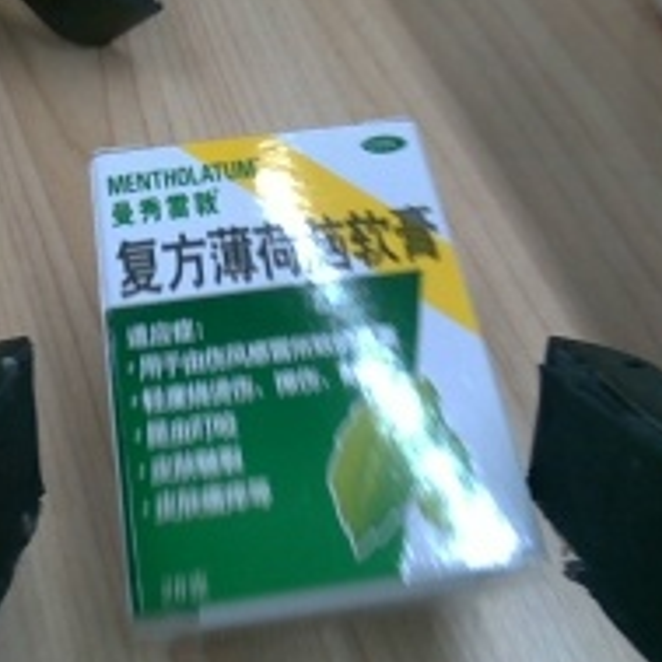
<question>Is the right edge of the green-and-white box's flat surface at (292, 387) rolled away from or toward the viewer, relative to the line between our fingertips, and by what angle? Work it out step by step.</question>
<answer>Normal (right, down, forward): [0.14, -0.36, -0.92]
Line between the fingertips: [0.99, 0.01, 0.15]
Result: 0°</answer>
